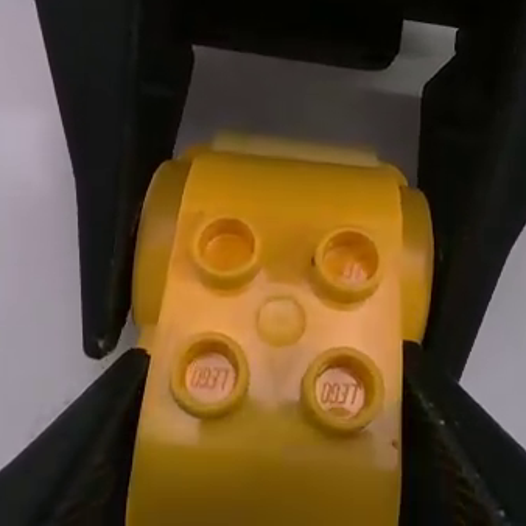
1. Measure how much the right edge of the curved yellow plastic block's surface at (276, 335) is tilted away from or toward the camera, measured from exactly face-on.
1 degree away
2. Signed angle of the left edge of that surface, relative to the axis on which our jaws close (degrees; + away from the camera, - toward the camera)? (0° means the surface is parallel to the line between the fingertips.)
-1
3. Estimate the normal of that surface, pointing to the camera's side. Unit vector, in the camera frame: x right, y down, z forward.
(0.00, -0.24, -0.97)
